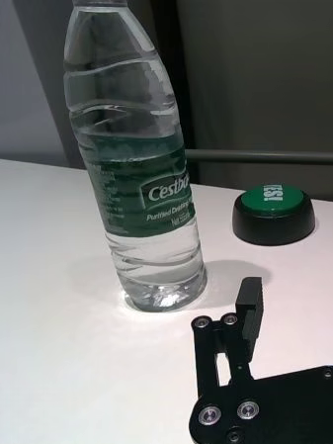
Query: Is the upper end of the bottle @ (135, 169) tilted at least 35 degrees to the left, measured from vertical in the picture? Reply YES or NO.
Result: NO
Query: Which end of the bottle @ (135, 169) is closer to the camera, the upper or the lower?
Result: The upper end
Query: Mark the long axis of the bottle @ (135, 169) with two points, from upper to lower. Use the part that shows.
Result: (93, 0) and (171, 309)
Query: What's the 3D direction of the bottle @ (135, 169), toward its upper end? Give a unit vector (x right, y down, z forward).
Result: (-0.19, -0.89, -0.41)
